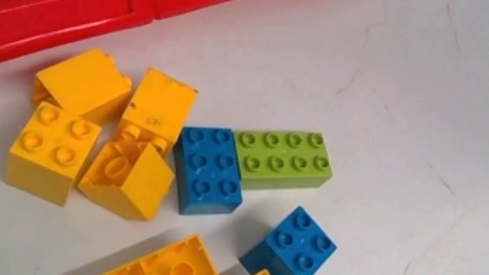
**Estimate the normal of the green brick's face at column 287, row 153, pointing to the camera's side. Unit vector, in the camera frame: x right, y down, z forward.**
(0.35, -0.46, -0.81)

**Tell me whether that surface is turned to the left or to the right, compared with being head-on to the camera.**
Right

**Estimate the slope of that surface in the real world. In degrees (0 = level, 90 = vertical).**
1 deg

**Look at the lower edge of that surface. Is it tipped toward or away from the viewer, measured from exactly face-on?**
Toward

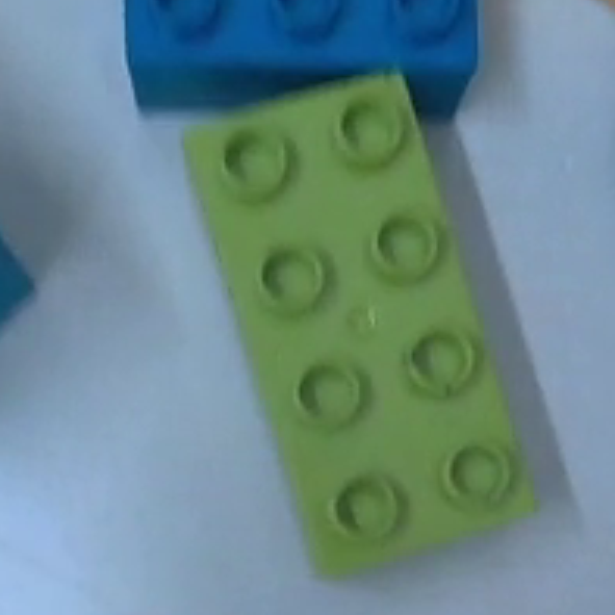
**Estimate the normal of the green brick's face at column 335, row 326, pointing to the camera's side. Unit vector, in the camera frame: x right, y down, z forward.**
(0.08, -0.23, -0.97)

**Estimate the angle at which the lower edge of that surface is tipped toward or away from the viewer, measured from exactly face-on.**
Toward by 12 deg

